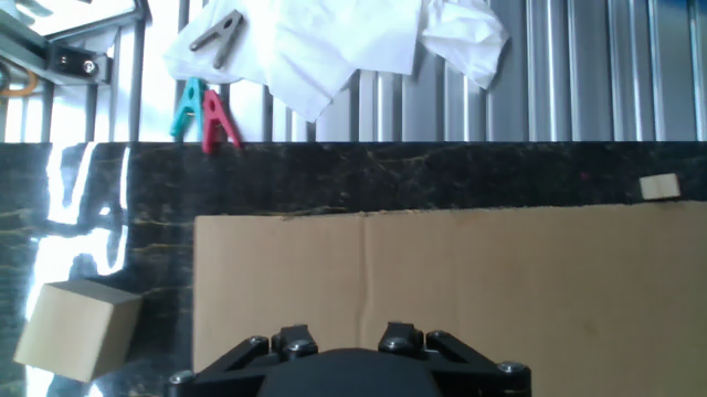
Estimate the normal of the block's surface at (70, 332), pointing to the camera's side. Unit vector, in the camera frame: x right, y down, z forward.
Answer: x=0.02, y=-0.09, z=-1.00
